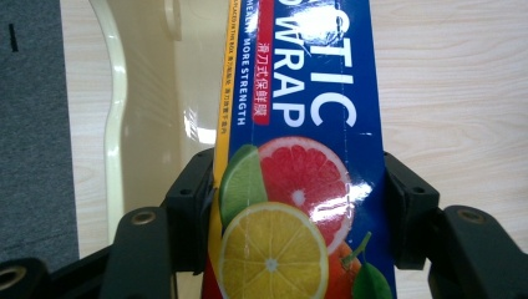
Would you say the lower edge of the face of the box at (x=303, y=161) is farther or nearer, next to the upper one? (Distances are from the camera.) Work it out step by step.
Normal (right, down, forward): (0.04, -0.30, -0.95)
Result: Nearer

